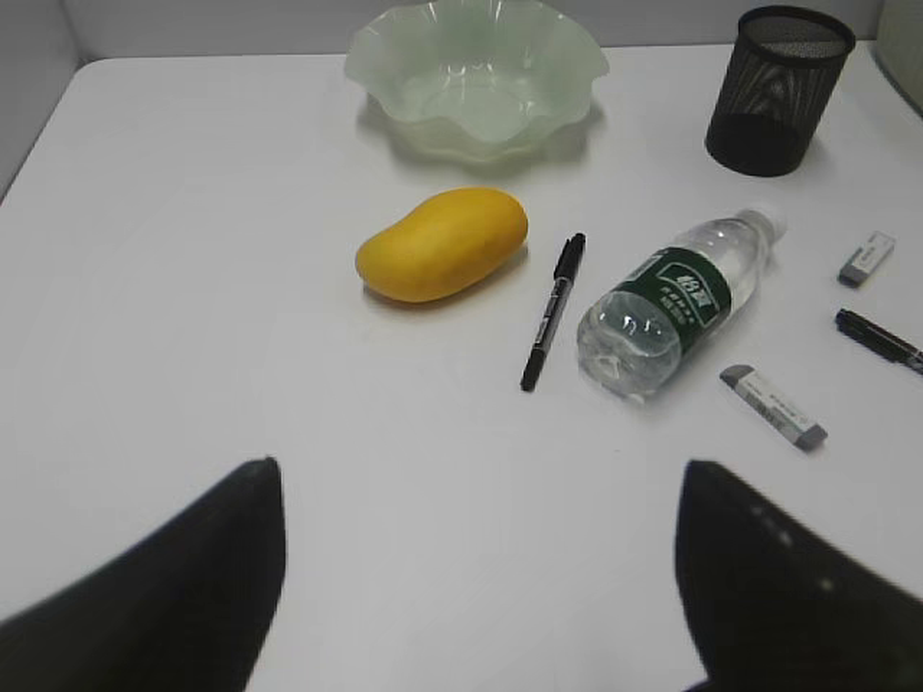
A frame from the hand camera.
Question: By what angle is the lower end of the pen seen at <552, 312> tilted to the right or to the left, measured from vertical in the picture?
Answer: 18° to the left

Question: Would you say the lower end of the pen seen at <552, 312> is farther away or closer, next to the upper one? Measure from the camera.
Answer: closer

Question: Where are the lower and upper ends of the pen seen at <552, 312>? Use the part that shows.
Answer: <526, 391> and <578, 233>

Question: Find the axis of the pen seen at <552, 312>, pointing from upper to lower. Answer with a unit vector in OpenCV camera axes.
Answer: x=-0.32, y=0.74, z=-0.59

